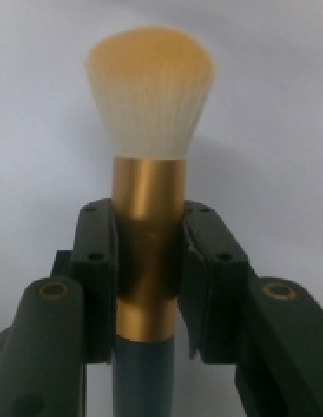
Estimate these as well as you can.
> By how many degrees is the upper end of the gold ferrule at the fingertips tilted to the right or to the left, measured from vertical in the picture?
1 deg to the right.
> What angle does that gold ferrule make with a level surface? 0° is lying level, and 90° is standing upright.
16 deg.
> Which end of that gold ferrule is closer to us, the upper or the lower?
The upper end.
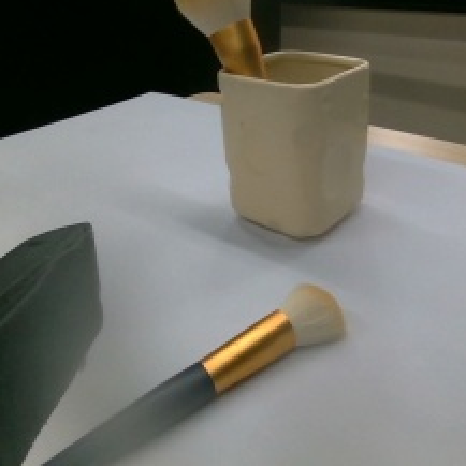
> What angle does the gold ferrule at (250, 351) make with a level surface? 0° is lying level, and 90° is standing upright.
6 deg.
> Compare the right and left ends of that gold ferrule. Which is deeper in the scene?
The right end.
